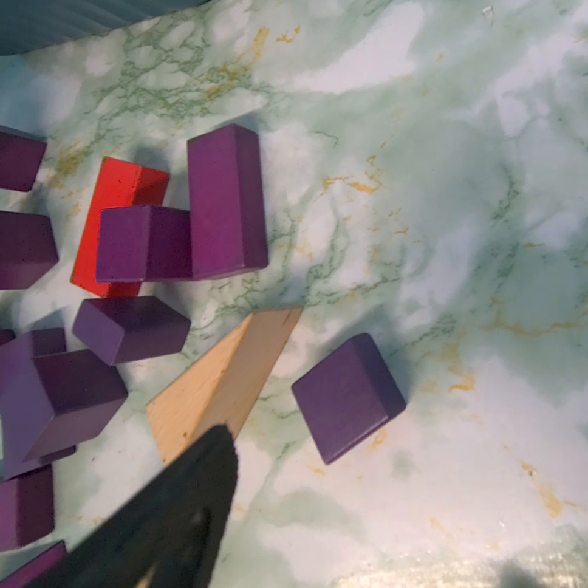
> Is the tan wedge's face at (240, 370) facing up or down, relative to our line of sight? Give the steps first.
Normal (right, down, forward): x=0.68, y=0.54, z=-0.49
Result: down
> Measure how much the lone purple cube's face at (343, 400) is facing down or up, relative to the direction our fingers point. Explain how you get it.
Normal (right, down, forward): x=-0.58, y=0.00, z=-0.81
Fingers: x=0.26, y=-0.59, z=0.77
Result: 36° up
